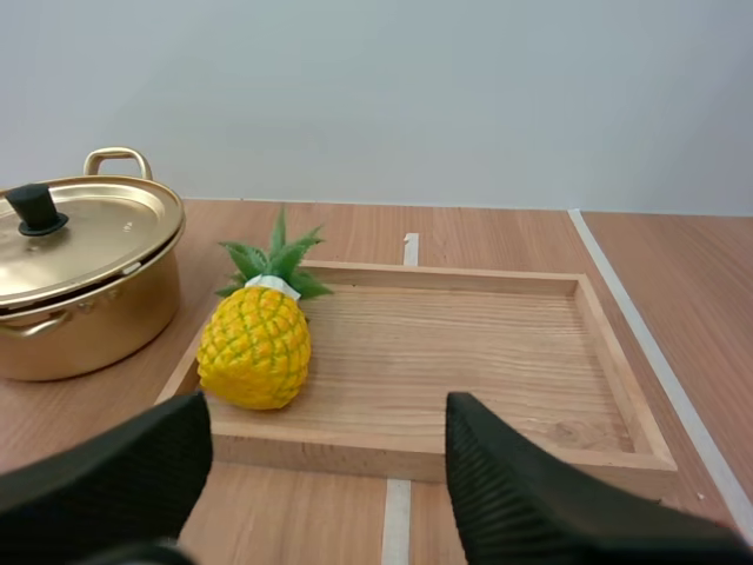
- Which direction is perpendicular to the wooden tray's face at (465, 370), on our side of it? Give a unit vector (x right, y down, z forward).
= [-0.01, -0.81, -0.59]
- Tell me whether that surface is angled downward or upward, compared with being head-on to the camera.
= up
